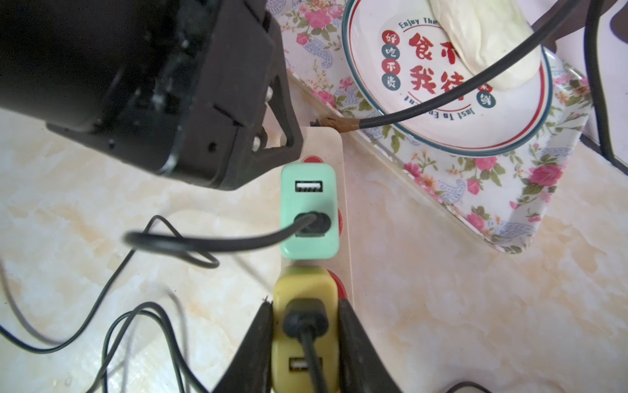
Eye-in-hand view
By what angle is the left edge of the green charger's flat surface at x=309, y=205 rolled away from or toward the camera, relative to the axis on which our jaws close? 5° toward
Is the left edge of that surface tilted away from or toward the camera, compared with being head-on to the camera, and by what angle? 6° toward
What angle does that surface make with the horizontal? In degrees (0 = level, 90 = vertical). 5°
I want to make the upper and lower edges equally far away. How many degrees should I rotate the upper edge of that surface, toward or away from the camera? Turn it 6° toward the camera
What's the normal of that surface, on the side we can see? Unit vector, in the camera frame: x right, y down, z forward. (0.12, -0.15, -0.98)
